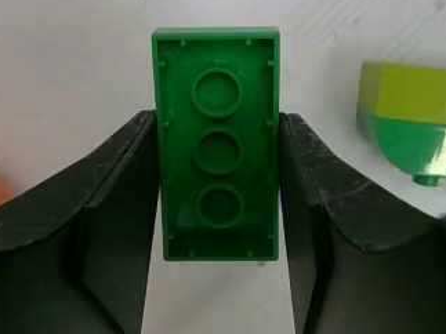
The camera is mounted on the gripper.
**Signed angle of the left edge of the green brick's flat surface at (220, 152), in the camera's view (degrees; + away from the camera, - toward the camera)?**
5

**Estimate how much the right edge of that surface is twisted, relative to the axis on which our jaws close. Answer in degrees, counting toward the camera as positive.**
2

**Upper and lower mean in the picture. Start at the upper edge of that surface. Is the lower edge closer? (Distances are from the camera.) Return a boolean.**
false

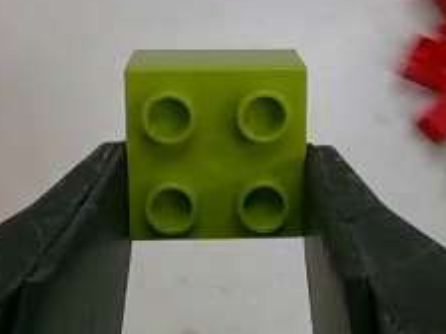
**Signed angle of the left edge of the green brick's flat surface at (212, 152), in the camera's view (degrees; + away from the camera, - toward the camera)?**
-2

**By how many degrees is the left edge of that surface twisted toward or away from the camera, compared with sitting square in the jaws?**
toward by 5 degrees

